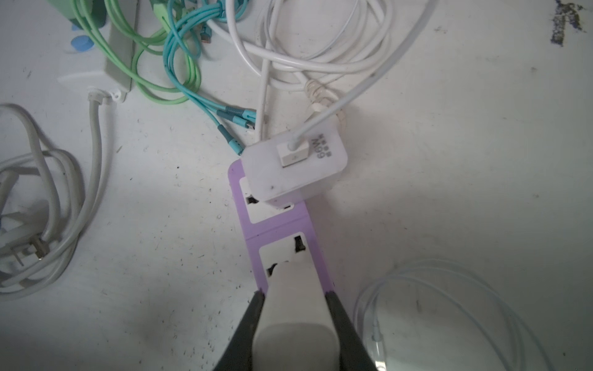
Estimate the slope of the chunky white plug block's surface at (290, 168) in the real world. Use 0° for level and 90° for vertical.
3°.

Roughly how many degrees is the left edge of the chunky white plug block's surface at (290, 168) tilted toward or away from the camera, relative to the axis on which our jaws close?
4° away.

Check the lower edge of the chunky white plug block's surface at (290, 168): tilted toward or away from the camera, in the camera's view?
Toward.

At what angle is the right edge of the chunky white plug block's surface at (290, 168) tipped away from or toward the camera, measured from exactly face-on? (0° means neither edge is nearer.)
5° toward.

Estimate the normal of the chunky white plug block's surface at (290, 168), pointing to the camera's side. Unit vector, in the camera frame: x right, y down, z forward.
(-0.06, -0.16, -0.98)

